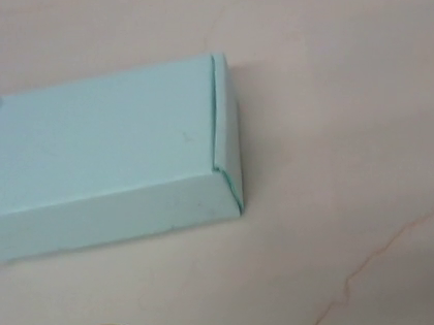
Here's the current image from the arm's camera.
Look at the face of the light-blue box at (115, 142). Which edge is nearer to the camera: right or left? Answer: The right edge
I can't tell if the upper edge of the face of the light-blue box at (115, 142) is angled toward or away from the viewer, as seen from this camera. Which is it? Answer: Away from the viewer
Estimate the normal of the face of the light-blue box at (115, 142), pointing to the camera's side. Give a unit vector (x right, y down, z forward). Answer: x=-0.31, y=-0.61, z=-0.73
